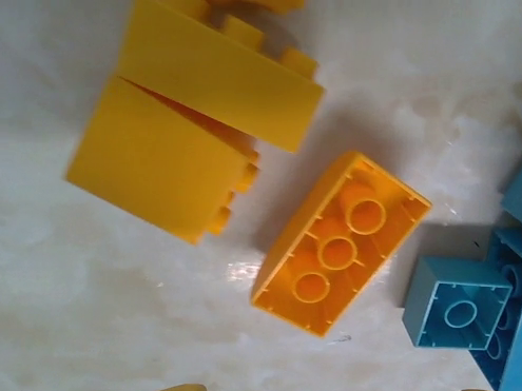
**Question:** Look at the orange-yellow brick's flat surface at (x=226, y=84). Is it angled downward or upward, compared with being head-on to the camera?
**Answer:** Down

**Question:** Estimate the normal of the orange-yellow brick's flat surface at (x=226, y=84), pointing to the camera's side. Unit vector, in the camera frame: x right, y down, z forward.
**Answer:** (-0.01, 0.38, -0.93)

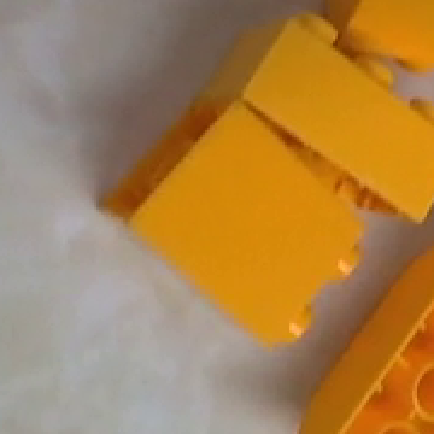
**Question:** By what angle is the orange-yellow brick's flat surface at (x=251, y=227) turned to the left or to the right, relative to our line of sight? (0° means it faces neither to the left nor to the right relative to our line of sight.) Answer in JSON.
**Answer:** {"direction": "right", "degrees": 20}

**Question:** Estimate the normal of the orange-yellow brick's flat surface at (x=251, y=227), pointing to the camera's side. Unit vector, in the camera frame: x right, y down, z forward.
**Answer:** (0.30, 0.09, -0.95)

